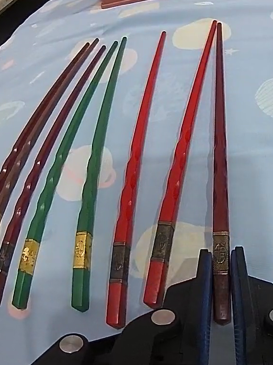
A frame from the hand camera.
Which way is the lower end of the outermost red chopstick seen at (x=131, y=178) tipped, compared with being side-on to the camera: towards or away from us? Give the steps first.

Ends: lower (x=114, y=328); upper (x=164, y=31)
Axis, upper to lower (right, down, forward): (-0.13, 0.83, -0.54)
Result: towards us

